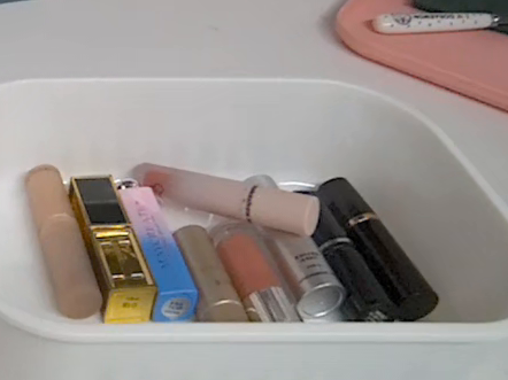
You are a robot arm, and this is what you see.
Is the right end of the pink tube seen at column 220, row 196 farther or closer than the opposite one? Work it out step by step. Ends: right column 317, row 220; left column 131, row 173
Axis, left to right (right, down, forward): [0.94, 0.22, -0.28]
Result: closer
